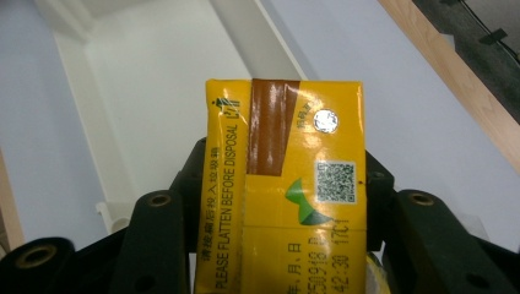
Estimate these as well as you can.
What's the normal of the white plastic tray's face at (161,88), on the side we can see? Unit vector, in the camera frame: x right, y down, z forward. x=0.06, y=-0.29, z=-0.95
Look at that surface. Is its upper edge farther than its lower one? Yes.
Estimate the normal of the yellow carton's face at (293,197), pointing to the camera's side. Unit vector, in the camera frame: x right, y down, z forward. x=-0.02, y=-0.18, z=-0.98
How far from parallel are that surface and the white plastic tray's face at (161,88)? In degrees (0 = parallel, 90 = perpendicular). 8 degrees.
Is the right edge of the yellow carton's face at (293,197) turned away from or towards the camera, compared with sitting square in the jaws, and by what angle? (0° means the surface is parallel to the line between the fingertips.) 2 degrees towards the camera.
